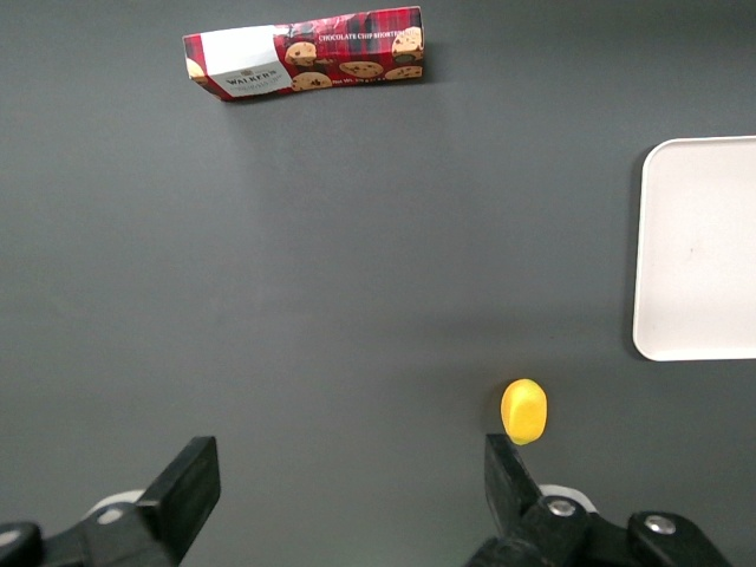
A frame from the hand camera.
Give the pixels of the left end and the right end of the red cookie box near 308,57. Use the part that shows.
188,72 and 424,42

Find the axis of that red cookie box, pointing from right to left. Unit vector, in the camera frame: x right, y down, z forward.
x=-0.99, y=0.11, z=0.04

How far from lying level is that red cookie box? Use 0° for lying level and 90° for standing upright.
1 deg

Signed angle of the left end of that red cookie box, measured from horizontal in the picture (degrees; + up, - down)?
-7

